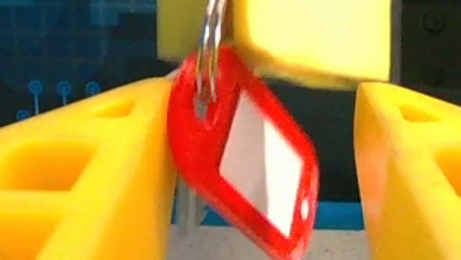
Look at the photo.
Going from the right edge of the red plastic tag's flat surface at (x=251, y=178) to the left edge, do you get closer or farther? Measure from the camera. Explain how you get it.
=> Normal (right, down, forward): (0.75, 0.11, -0.65)
Result: closer
